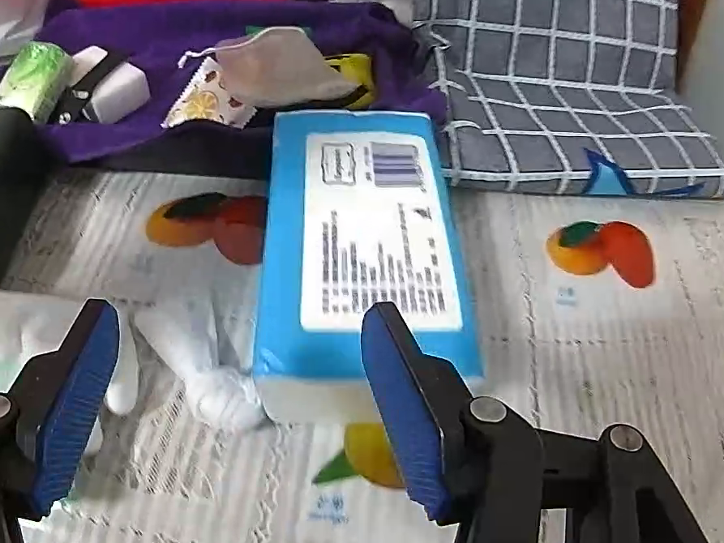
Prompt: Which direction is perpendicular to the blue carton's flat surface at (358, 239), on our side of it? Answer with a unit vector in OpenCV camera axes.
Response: [0.09, -0.56, -0.82]

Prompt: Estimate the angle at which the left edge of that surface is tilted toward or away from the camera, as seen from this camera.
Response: 6 degrees toward.

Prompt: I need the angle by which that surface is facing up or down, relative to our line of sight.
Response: 38 degrees up.

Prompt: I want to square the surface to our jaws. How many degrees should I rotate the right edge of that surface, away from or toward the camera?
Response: Turn it 6 degrees away from the camera.

